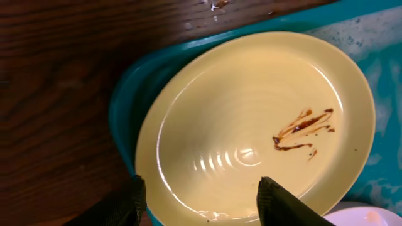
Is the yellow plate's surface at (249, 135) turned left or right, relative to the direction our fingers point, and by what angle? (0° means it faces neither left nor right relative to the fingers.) Right by 11°
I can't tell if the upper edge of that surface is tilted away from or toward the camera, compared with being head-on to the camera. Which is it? Toward
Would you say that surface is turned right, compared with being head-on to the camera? Yes
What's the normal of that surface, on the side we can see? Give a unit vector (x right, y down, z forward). x=0.18, y=0.37, z=-0.91
